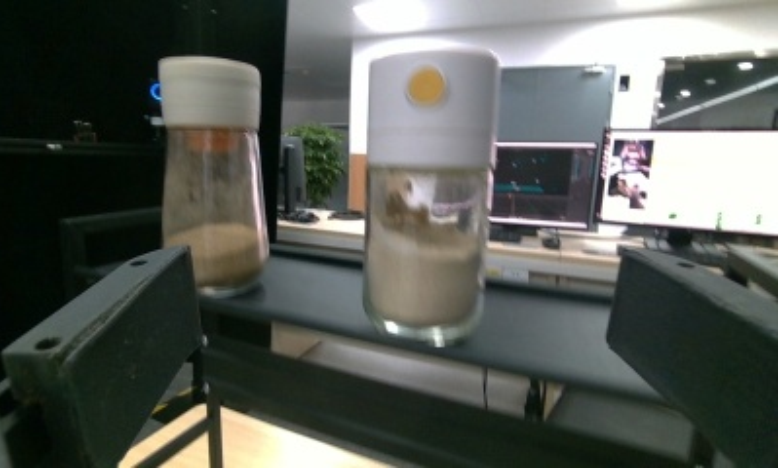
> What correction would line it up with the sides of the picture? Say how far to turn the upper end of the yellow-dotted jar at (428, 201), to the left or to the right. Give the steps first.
Ends: upper (430, 50); lower (425, 345)
Result: Turn it 1° left
